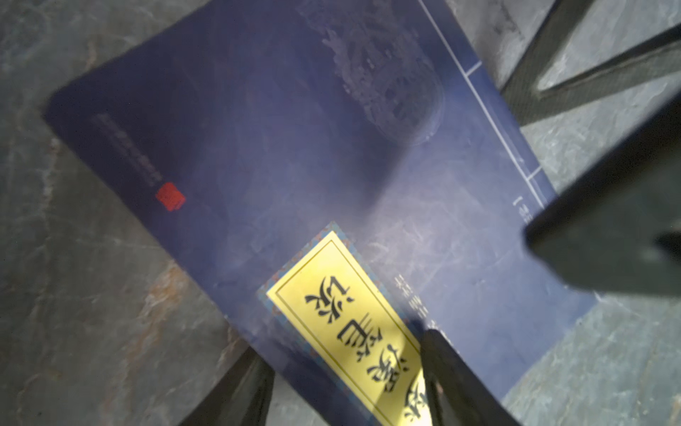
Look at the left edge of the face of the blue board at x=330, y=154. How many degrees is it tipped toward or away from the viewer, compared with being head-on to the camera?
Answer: Toward by 8°
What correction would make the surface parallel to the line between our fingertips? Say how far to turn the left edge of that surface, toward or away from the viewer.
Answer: Turn it away from the viewer by 11°
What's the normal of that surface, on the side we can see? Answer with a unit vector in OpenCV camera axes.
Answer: (0.18, 0.03, -0.98)
